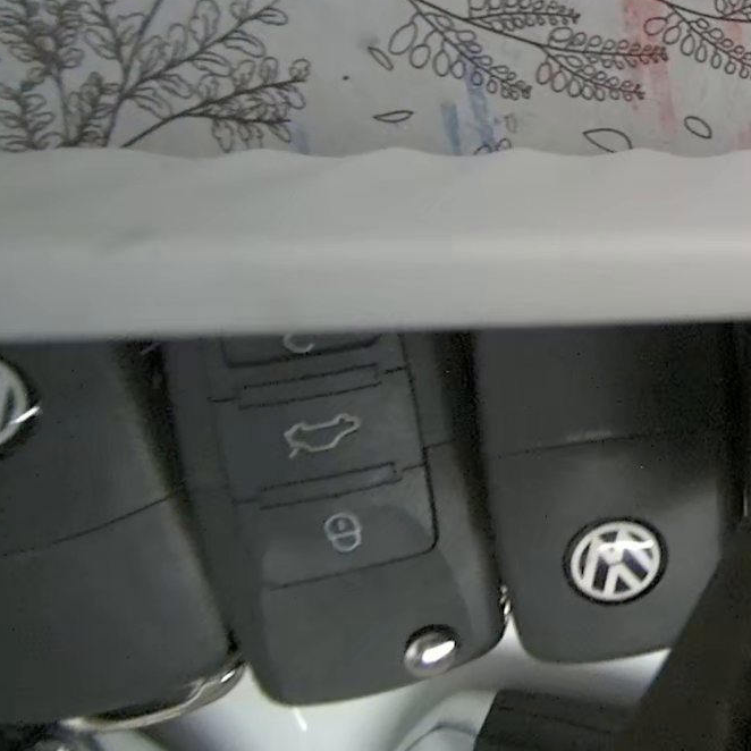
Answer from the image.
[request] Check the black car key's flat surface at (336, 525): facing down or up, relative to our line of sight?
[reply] down
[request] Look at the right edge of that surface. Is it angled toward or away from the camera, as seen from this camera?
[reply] toward
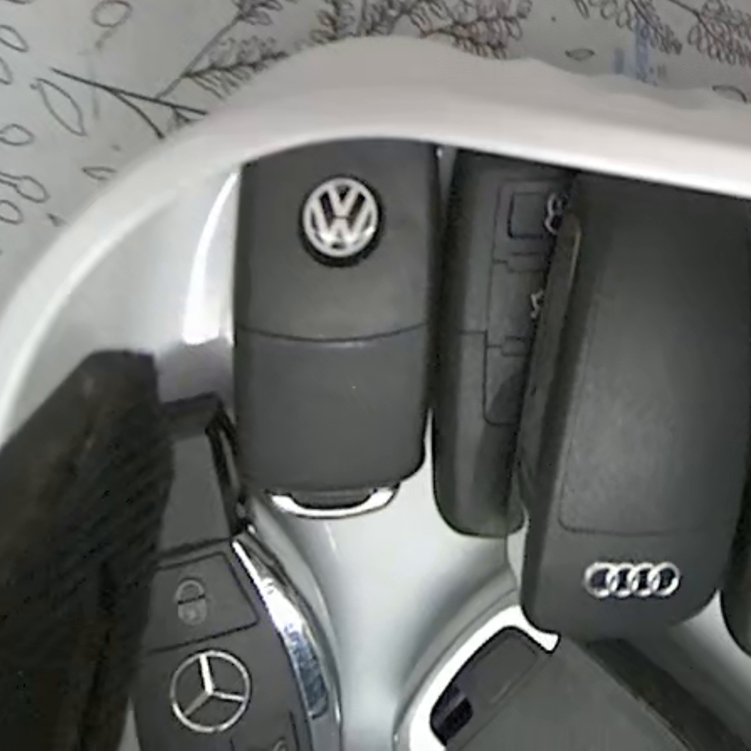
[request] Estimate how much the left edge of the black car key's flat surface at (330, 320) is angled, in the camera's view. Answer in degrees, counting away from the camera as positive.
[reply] 0
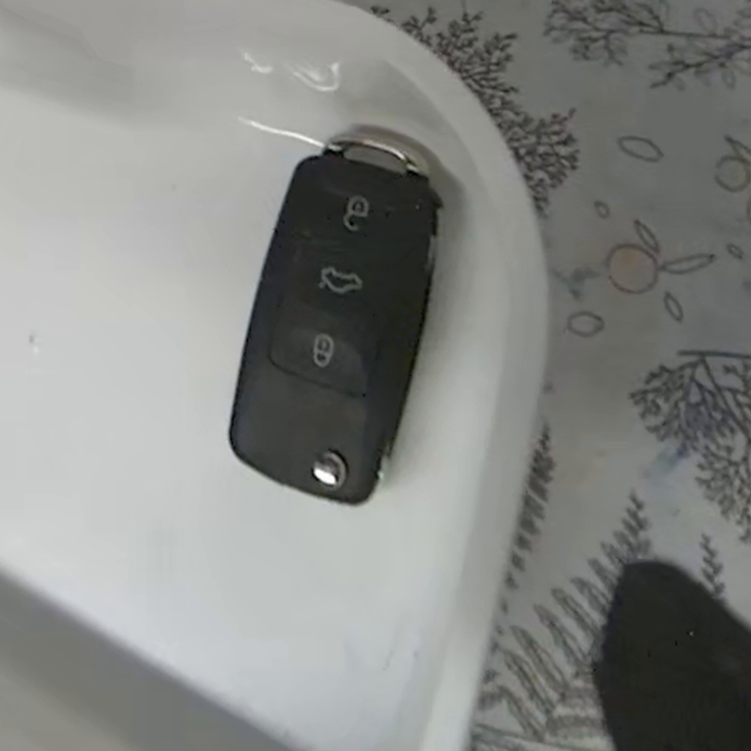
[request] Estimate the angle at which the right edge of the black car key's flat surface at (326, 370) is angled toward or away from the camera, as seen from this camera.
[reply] 16 degrees toward
